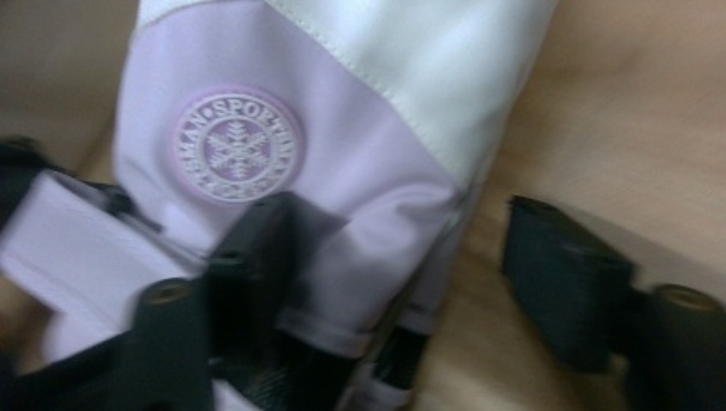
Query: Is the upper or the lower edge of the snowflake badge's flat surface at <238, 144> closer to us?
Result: upper
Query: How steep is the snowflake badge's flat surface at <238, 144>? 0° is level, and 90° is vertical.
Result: 39°
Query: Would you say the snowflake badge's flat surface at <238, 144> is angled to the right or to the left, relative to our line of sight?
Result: left
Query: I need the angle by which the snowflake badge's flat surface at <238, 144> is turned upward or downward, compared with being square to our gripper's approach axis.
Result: 1° up
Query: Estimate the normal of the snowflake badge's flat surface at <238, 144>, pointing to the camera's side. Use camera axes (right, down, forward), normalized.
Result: [-0.07, 0.30, -0.95]
